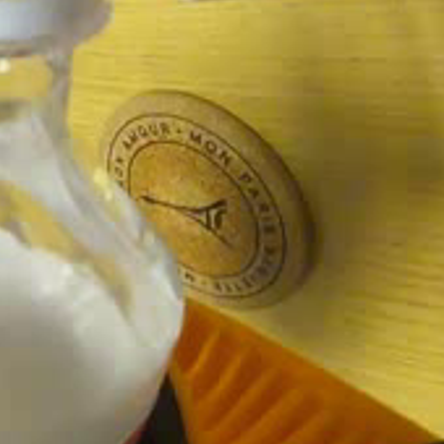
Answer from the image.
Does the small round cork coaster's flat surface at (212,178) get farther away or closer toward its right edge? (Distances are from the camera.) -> Closer
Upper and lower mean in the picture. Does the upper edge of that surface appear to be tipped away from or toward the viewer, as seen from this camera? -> Toward
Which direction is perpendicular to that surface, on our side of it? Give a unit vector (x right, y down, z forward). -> [-0.65, 0.42, -0.63]
